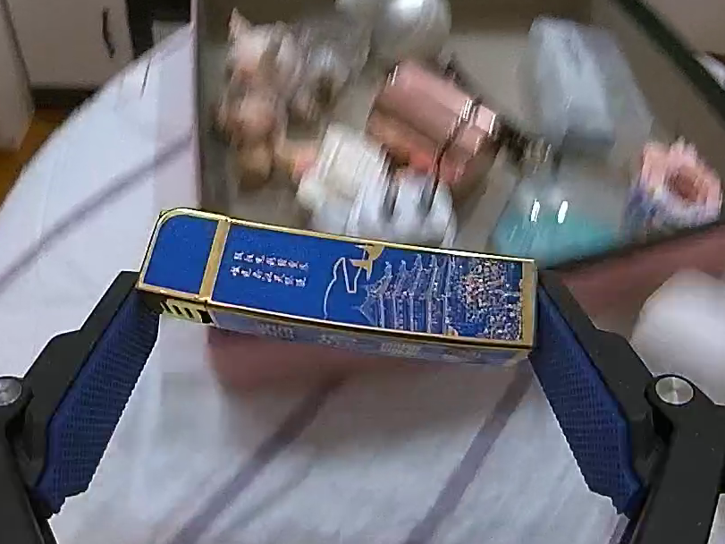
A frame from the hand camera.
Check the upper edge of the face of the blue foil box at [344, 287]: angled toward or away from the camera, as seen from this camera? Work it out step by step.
Normal (right, down, forward): x=0.12, y=-0.42, z=-0.90
Result: Away from the camera.
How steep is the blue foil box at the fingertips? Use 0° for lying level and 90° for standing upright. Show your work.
Ends: right [536, 322]; left [144, 252]
Axis, left to right (right, down, forward): x=0.98, y=0.17, z=0.06
Up: x=0.13, y=-0.53, z=-0.83
Result: 1°.
